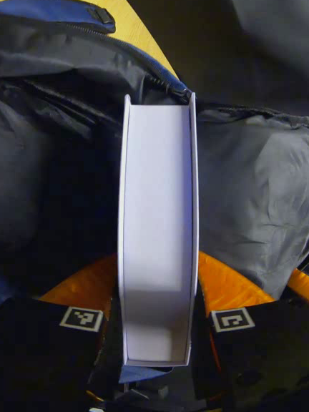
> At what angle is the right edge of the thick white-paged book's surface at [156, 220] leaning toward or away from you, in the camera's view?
Toward by 3 degrees.
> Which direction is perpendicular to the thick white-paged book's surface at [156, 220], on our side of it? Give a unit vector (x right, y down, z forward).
(-0.05, -0.03, -1.00)
